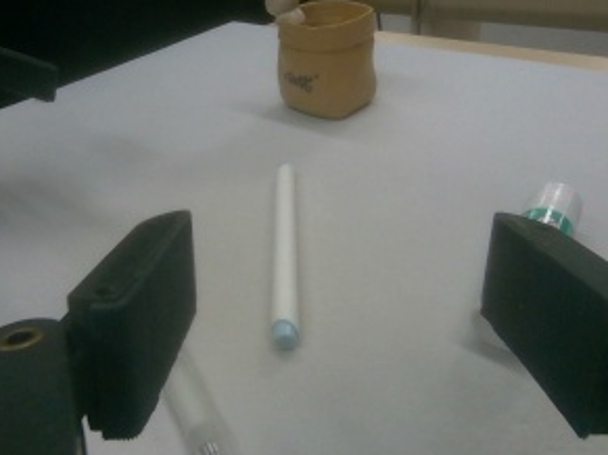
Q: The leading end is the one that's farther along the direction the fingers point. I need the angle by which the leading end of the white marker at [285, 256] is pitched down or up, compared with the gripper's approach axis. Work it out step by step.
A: Ends: upper [285, 165]; lower [285, 349]
Axis, lower to upper (right, down, forward): x=-0.03, y=-0.62, z=0.78
Fingers: x=-0.02, y=-0.33, z=0.94
Result: up by 19 degrees
